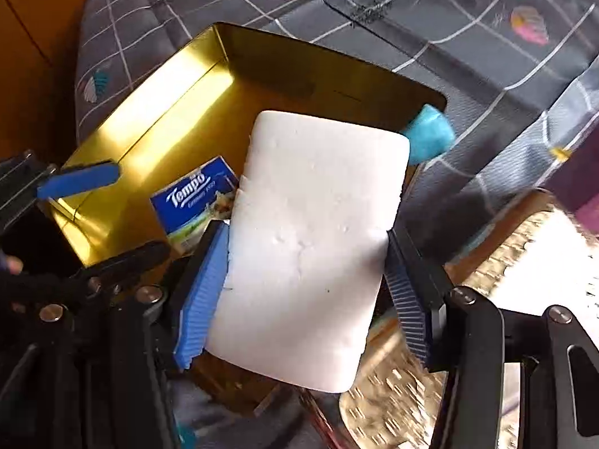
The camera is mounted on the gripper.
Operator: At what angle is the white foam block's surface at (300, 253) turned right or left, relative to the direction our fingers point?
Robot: 10° left
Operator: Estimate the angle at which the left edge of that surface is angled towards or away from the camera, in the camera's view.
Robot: 9° away from the camera
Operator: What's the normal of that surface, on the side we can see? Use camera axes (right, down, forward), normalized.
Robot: (-0.15, -0.07, -0.99)
